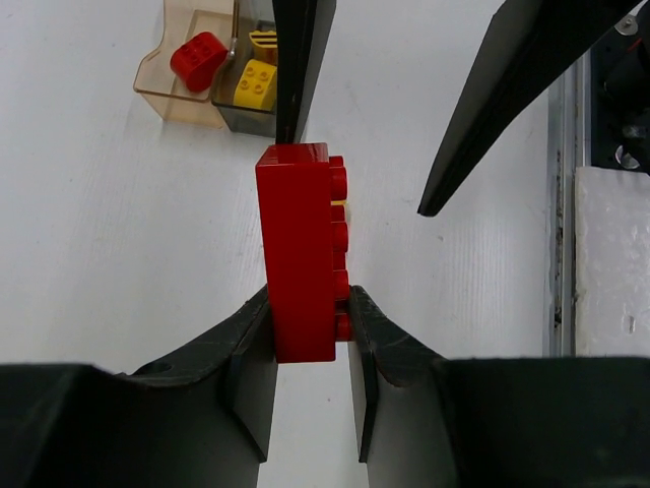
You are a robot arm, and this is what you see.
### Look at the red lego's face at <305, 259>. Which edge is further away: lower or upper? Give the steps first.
Normal (right, down, forward): (0.05, 0.38, -0.92)
Result: lower

